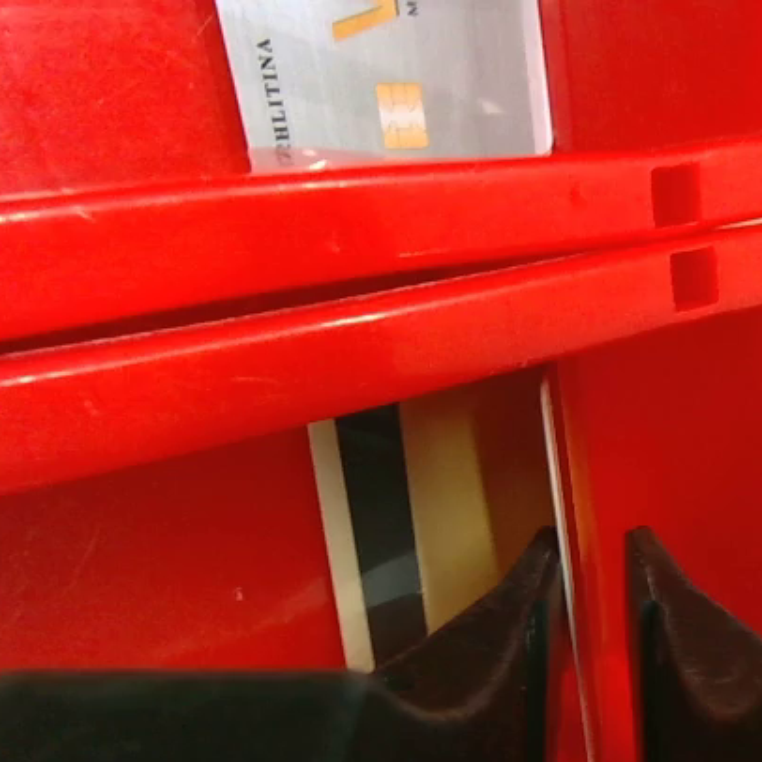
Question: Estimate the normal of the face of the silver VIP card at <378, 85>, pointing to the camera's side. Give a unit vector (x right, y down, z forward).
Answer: x=0.28, y=0.19, z=-0.94

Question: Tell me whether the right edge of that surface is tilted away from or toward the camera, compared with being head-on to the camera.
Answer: away

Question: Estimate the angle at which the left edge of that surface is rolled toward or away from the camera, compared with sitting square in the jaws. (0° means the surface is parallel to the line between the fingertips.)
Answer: toward by 32 degrees

